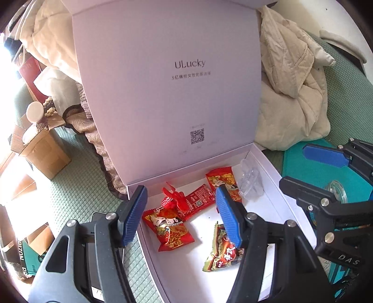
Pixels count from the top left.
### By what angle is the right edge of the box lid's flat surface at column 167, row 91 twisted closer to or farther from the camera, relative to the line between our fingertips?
19 deg farther

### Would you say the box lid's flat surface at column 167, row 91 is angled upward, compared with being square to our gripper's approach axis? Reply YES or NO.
NO

